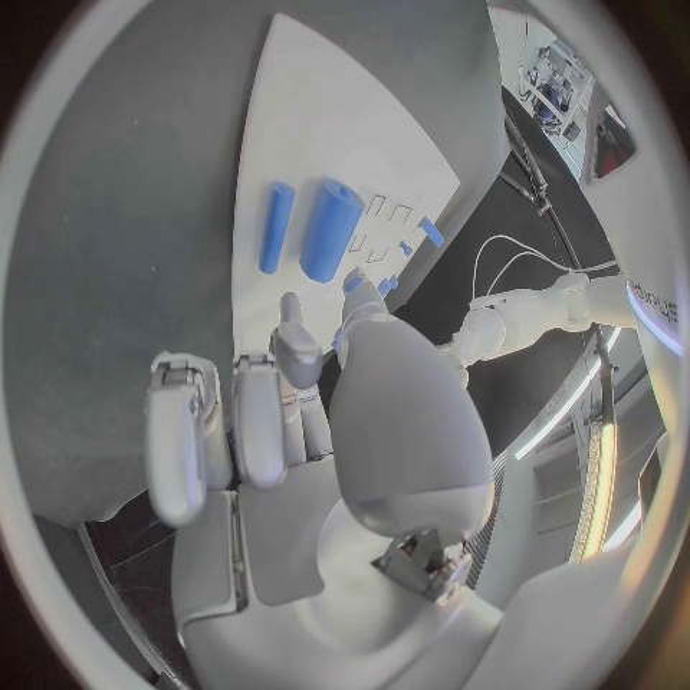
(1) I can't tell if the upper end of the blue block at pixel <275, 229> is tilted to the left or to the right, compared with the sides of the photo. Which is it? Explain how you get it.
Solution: Ends: upper <286, 184>; lower <267, 273>
Result: right
